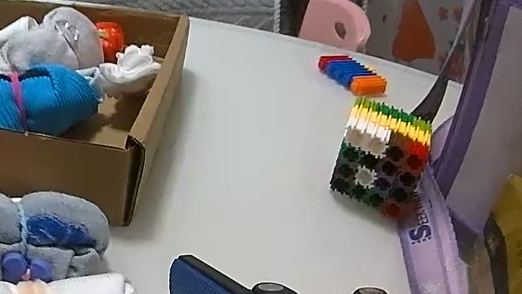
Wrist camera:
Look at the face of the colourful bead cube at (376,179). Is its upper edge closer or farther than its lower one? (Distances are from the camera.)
Closer.
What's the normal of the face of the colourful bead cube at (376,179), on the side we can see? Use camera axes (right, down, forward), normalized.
x=-0.39, y=0.59, z=-0.71
